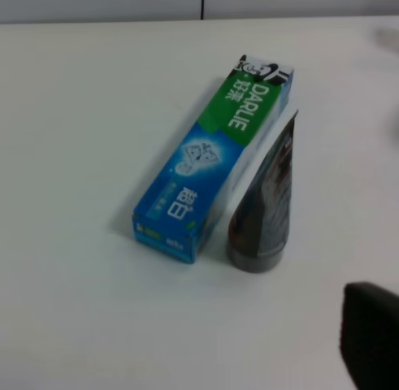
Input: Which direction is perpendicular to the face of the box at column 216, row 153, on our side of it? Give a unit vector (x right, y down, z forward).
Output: [0.04, -0.64, -0.77]
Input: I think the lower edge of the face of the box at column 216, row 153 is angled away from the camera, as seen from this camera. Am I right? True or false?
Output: false
